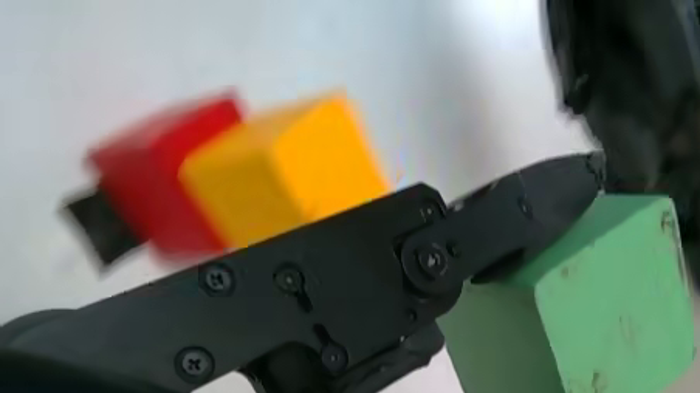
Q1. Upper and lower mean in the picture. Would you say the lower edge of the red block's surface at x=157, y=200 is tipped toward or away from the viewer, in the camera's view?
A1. away

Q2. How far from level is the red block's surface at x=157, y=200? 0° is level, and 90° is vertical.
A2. 81°

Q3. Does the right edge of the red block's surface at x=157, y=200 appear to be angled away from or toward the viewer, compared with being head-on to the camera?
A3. toward

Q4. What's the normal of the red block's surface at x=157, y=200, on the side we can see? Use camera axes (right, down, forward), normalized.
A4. x=-0.44, y=0.51, z=-0.74

